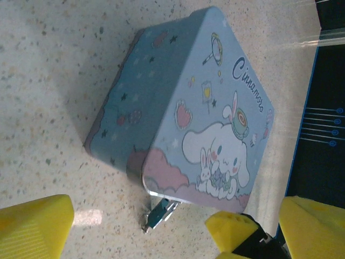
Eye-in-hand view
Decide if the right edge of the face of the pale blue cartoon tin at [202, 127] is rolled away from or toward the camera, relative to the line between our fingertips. Away from the camera
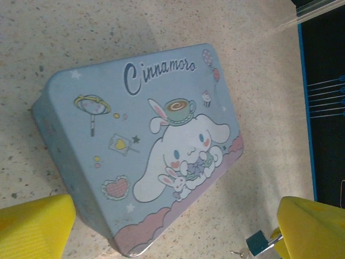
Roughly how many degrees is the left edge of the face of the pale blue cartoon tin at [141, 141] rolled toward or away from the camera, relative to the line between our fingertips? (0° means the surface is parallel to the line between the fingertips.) Toward the camera by 42 deg
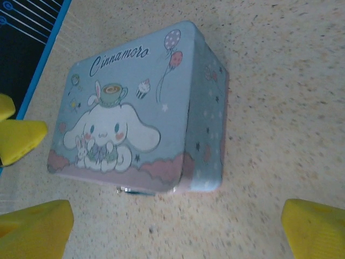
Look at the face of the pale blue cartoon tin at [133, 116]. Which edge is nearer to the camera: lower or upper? The lower edge
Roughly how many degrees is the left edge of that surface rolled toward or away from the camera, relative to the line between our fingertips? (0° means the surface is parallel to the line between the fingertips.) Away from the camera by 33 deg
